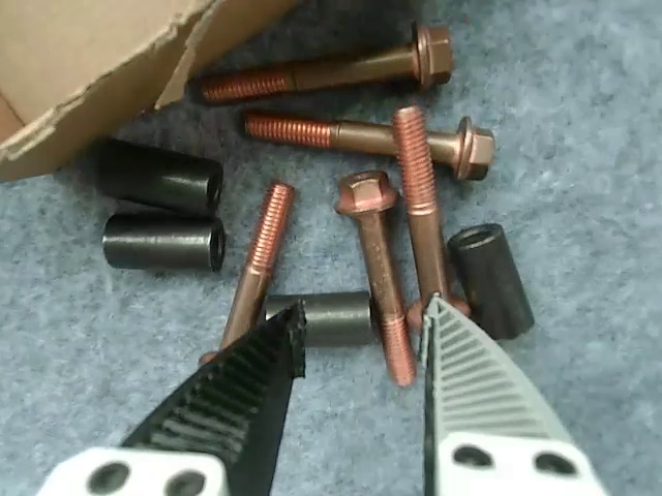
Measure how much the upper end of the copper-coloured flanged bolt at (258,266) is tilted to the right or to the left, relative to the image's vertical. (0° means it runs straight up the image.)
right by 18 degrees
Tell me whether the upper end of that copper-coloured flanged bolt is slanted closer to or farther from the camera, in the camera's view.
closer
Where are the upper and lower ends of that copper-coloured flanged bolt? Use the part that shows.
(284,184) and (231,351)
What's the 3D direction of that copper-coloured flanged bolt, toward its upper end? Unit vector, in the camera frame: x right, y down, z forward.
x=0.32, y=-0.94, z=-0.15
